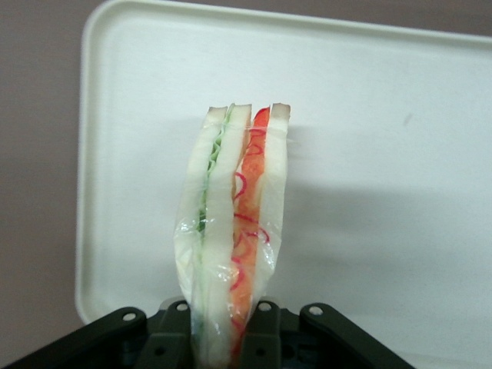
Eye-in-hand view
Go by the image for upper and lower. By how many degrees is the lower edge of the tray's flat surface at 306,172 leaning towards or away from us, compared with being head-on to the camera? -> away from us by 6 degrees
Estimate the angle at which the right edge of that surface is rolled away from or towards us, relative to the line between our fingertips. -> towards us by 1 degree
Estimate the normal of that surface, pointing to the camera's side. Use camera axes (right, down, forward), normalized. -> x=-0.03, y=0.14, z=-0.99
